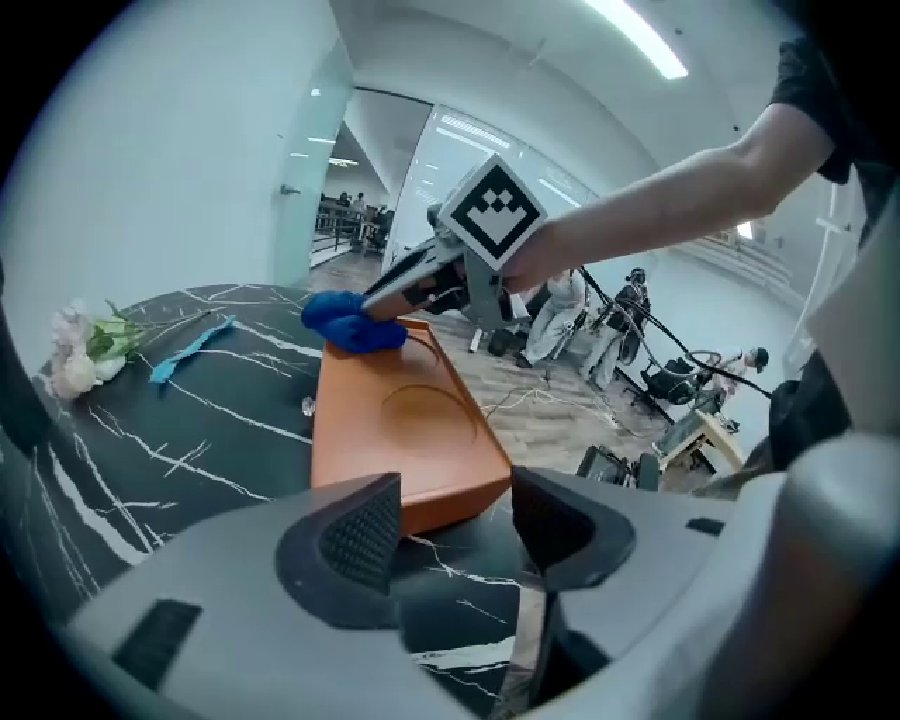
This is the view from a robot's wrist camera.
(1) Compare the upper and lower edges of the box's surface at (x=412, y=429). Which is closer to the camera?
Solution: the lower edge
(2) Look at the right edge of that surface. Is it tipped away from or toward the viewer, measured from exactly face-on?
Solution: away from the viewer
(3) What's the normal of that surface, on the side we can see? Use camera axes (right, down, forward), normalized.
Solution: (0.30, -0.81, -0.50)
